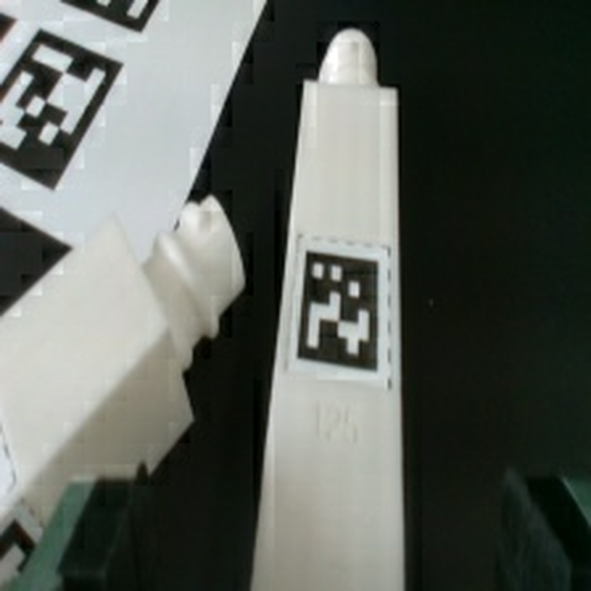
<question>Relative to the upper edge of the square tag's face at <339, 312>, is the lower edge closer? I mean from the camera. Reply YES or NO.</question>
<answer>YES</answer>
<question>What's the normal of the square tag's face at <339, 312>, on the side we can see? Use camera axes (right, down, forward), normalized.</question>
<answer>(-0.02, -0.61, -0.79)</answer>
